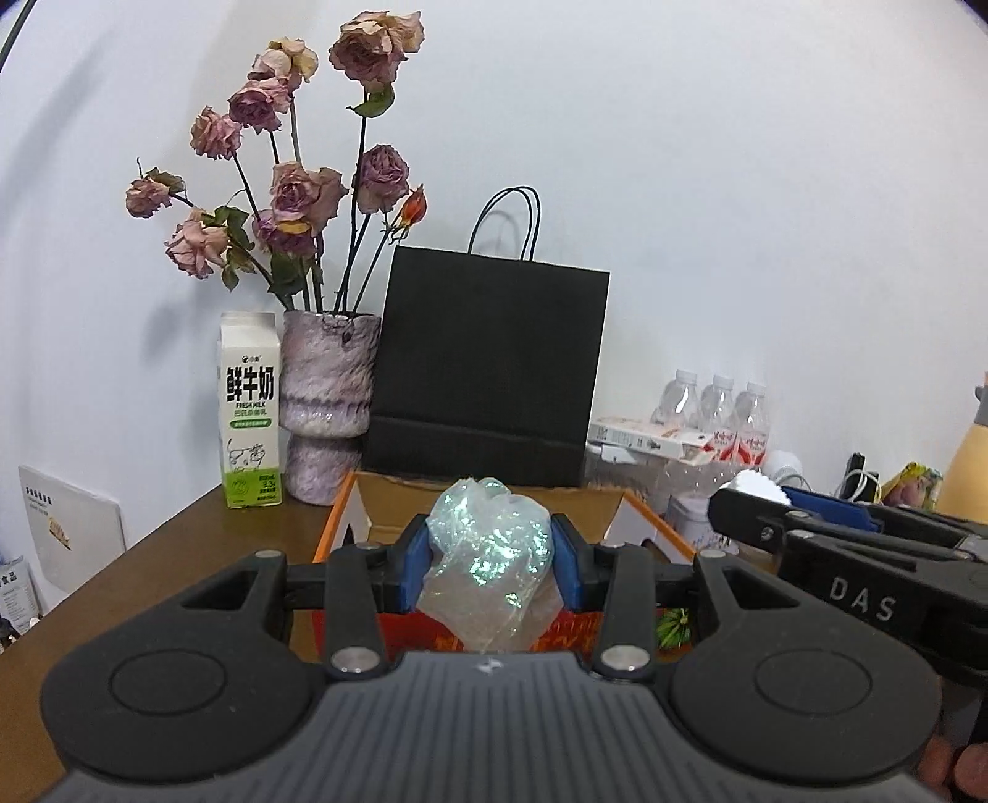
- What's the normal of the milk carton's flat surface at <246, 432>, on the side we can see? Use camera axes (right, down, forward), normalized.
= [0.61, 0.20, -0.77]
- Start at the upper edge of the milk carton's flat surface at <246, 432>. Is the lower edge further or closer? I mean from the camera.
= further
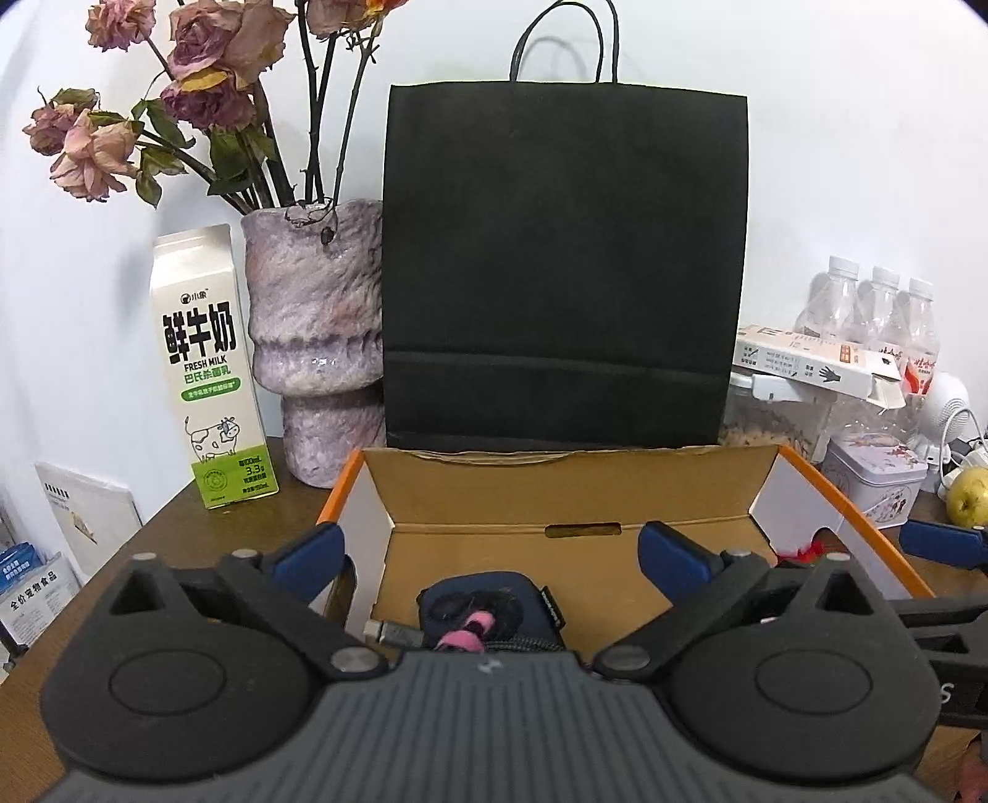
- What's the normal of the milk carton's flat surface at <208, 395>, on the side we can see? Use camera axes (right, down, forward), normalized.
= [0.51, 0.31, -0.80]
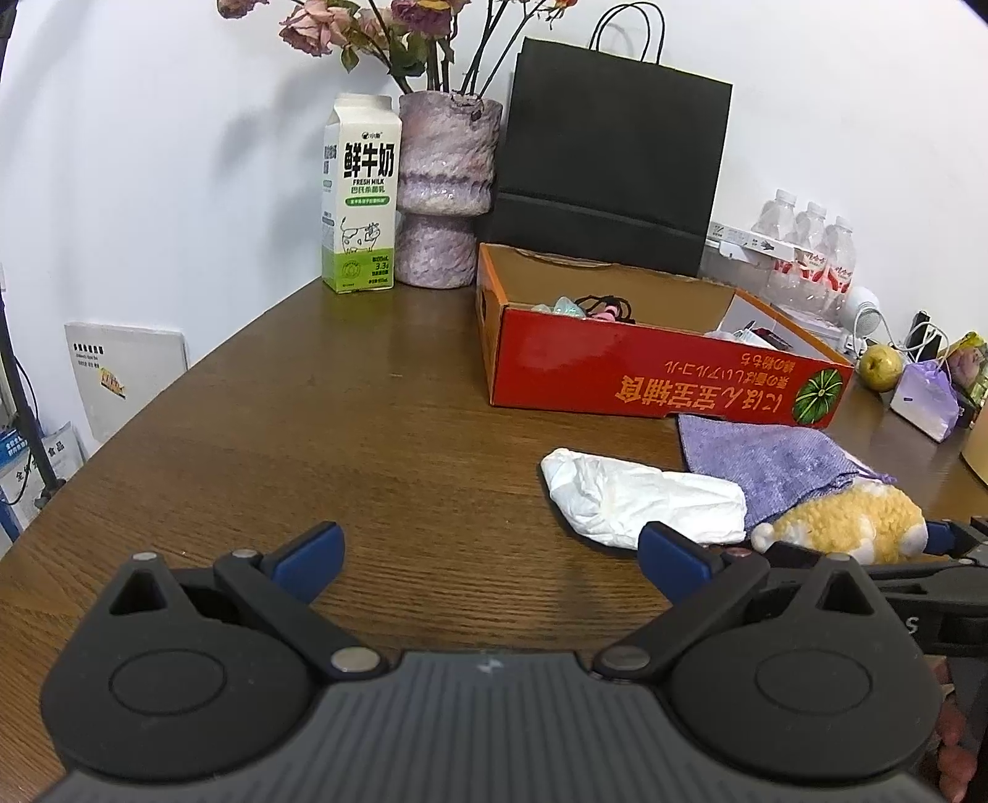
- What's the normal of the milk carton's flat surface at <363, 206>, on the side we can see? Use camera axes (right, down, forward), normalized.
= [0.54, 0.46, -0.70]
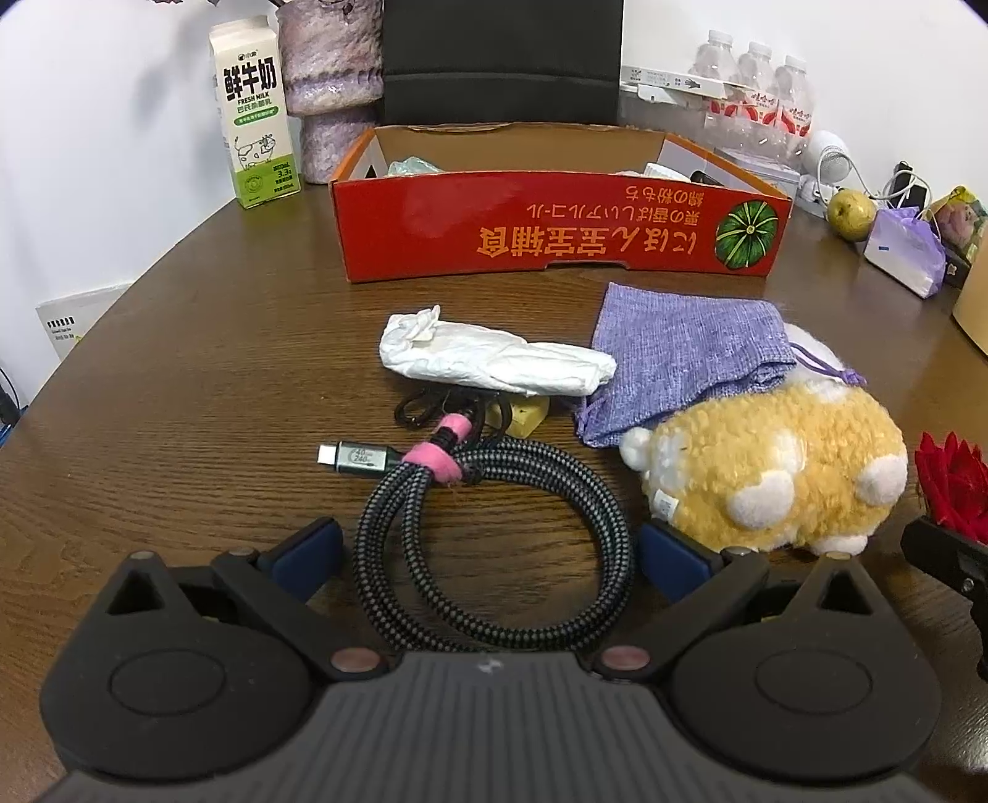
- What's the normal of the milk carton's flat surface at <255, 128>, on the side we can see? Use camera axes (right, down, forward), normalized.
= [0.60, 0.54, -0.59]
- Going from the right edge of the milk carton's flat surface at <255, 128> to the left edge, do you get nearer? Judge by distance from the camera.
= yes
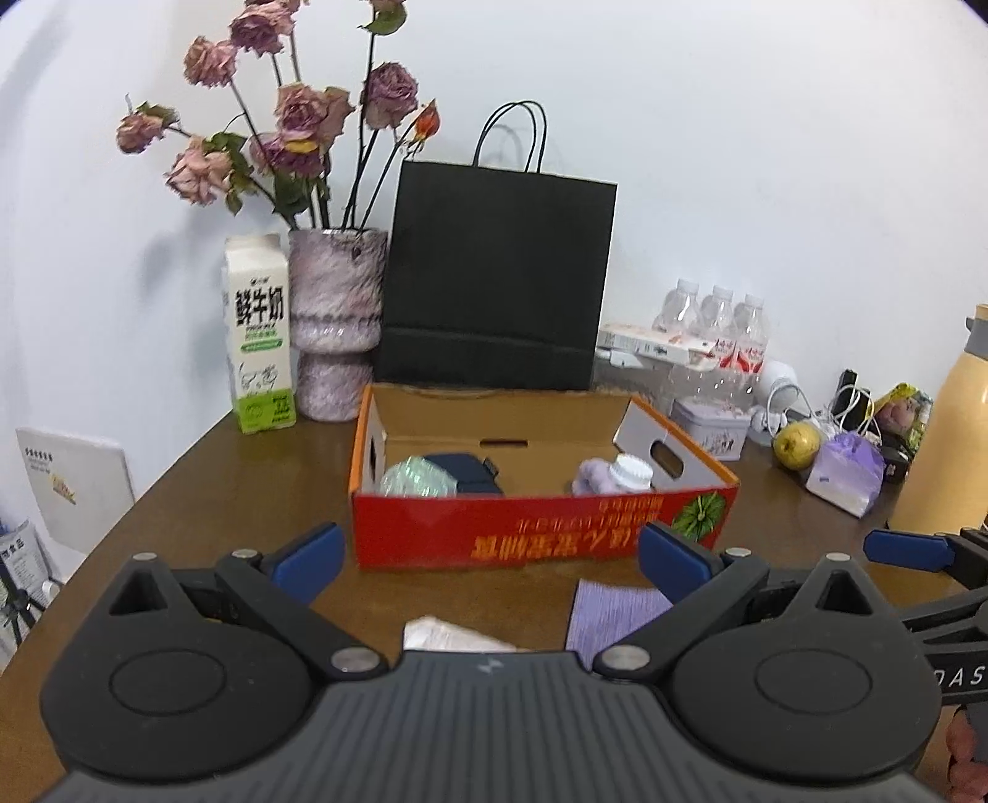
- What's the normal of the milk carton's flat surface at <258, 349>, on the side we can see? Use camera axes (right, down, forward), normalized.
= [0.64, 0.32, -0.70]
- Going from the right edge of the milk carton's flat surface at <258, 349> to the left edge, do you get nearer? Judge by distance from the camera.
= yes
